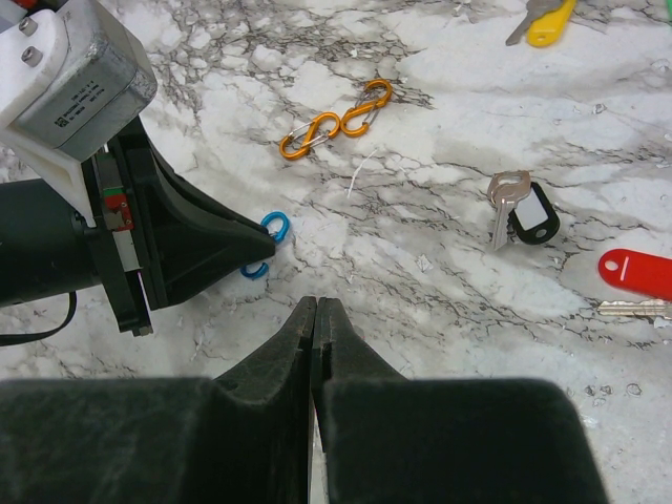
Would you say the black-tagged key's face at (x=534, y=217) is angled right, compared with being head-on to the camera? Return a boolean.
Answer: false
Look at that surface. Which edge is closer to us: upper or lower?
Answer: lower
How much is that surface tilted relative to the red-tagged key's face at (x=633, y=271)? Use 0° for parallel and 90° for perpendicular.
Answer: 25 deg
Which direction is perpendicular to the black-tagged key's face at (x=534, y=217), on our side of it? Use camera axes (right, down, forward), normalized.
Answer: x=-0.66, y=-0.55, z=-0.51
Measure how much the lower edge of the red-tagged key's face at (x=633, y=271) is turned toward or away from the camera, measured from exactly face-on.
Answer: 23 deg toward
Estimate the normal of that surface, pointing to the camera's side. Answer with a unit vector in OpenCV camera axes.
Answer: x=-0.39, y=-0.42, z=-0.82
